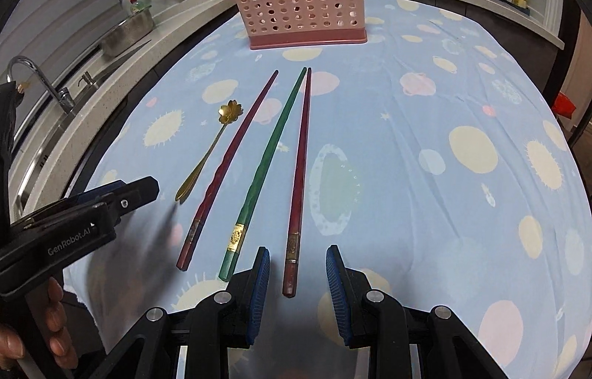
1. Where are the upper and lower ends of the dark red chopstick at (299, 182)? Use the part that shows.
(310, 67) and (288, 297)
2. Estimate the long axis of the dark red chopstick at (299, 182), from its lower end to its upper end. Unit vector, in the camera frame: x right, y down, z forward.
[0.09, -0.85, 0.51]
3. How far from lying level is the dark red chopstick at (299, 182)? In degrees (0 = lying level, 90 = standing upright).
1 degree
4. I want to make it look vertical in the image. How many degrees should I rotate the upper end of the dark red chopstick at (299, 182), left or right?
turn it left by 5 degrees
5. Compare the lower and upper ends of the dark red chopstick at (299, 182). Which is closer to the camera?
lower
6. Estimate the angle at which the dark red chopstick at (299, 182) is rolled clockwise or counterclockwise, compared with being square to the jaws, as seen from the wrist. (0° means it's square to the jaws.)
clockwise by 7 degrees
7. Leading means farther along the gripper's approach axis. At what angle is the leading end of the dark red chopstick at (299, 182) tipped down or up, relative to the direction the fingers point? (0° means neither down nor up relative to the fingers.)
up by 46 degrees
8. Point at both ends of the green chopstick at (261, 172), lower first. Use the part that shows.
(224, 281) and (305, 67)
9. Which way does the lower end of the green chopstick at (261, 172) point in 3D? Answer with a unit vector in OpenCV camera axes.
[-0.24, 0.85, -0.48]
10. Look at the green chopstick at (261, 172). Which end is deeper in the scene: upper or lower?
upper
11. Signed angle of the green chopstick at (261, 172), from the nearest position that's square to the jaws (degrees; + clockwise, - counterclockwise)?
18
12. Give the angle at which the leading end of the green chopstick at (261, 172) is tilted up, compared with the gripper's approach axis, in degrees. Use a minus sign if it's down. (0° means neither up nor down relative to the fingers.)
48
